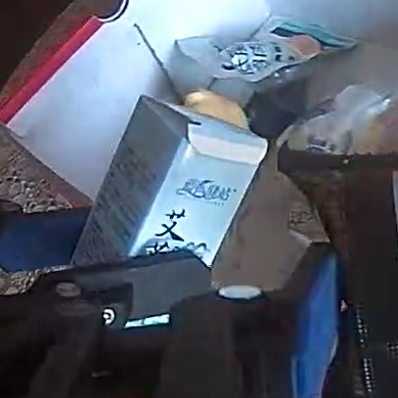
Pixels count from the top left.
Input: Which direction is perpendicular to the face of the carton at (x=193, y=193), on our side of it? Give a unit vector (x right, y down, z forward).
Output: x=0.40, y=0.53, z=-0.75
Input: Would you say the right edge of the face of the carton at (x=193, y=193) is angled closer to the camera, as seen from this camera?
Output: no
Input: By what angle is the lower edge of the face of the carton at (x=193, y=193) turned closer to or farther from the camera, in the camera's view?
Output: farther from the camera by 35°
